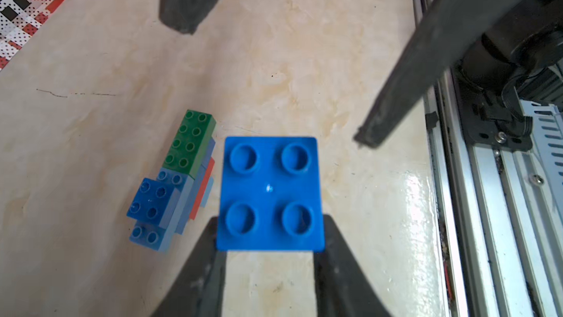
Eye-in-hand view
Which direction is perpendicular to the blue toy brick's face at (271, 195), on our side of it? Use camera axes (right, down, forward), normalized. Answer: (0.03, -0.13, -0.99)
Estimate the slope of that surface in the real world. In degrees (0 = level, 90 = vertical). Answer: 12°
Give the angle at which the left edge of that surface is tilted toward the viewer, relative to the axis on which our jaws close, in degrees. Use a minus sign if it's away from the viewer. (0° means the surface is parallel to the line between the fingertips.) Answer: -1
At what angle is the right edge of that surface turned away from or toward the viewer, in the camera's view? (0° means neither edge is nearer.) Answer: 0°
